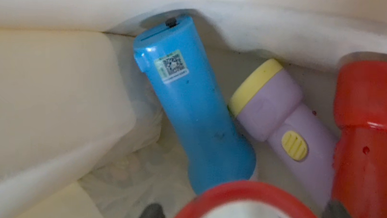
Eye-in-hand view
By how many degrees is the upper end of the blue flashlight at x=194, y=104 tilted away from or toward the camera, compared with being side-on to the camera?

toward the camera by 33°

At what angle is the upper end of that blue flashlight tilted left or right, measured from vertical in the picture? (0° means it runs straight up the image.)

left by 21°

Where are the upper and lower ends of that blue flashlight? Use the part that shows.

x=162, y=21 and x=227, y=191

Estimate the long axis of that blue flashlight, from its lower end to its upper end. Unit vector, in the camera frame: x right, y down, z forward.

(-0.34, -0.79, -0.52)

